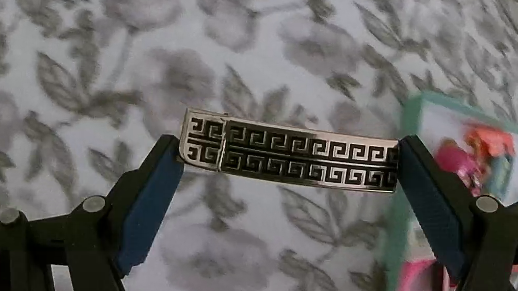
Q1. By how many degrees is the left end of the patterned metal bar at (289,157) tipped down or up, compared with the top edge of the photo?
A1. 9° up.

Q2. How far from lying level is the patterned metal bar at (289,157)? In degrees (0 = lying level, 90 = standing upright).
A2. 13°.

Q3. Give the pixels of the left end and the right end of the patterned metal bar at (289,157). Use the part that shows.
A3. (180,136) and (398,169)

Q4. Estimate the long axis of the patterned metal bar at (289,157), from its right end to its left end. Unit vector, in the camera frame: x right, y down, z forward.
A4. [-0.99, -0.17, 0.01]

